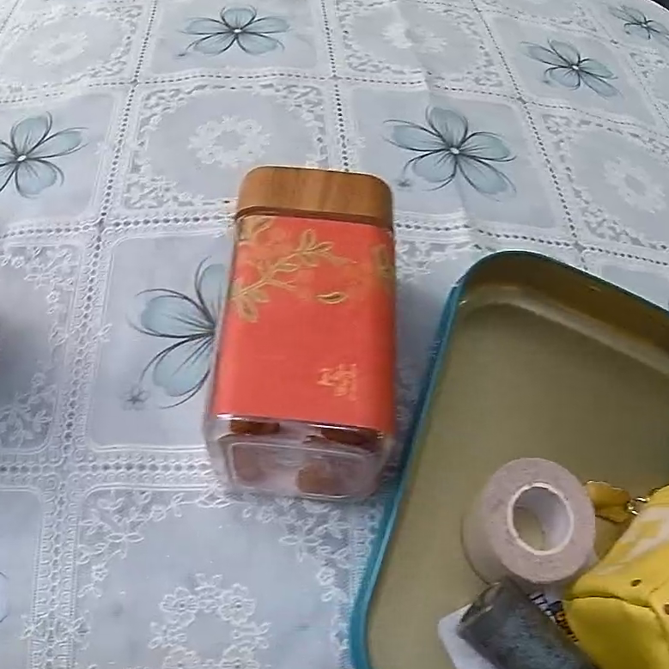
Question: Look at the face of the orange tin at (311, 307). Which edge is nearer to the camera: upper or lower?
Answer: The lower edge.

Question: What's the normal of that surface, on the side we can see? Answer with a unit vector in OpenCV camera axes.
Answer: (0.08, -0.53, -0.84)

